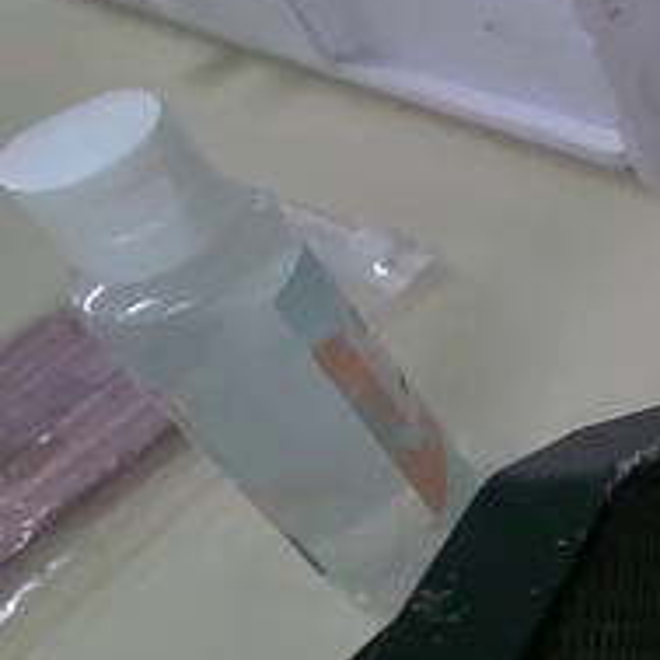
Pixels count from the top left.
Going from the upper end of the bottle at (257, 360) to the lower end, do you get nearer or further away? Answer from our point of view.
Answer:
Further away.
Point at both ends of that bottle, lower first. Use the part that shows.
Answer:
(440, 577) and (52, 118)
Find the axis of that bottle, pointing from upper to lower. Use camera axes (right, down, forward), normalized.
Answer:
x=0.48, y=0.70, z=0.54
